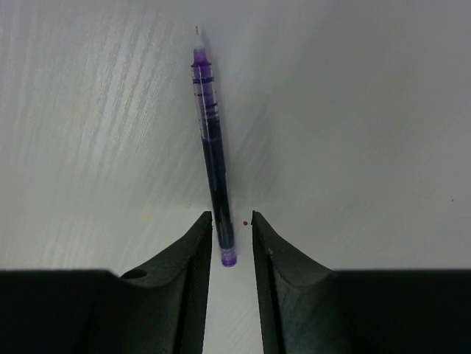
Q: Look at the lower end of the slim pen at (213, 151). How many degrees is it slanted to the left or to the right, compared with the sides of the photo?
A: 8° right
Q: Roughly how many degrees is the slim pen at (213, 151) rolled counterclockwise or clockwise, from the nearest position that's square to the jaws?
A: 6° CCW
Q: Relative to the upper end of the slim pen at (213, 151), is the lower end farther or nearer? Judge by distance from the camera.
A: farther
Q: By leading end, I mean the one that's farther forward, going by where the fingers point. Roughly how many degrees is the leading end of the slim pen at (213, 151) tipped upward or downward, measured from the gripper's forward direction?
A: 64° up
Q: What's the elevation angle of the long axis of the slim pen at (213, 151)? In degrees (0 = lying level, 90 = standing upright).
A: 2°
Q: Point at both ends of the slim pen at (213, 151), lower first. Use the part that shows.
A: (229, 266) and (196, 26)
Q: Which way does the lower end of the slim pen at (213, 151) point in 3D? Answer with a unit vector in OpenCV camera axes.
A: x=0.10, y=0.91, z=0.39
